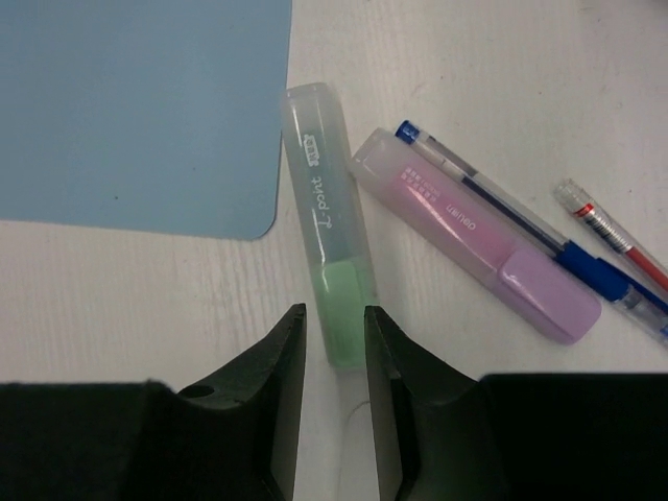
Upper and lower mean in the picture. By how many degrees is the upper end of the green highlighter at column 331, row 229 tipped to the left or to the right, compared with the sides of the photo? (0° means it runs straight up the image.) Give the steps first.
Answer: Ends: upper column 305, row 84; lower column 356, row 369
Result: left by 10°
